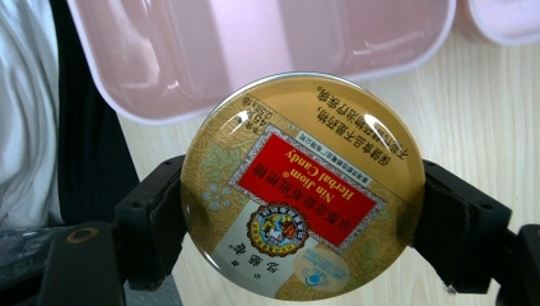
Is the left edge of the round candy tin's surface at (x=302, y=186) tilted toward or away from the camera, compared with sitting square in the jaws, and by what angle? 1 degree away from the camera
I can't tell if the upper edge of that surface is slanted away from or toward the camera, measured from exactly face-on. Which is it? Toward the camera
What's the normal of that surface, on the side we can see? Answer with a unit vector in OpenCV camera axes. (-0.01, 0.25, -0.97)
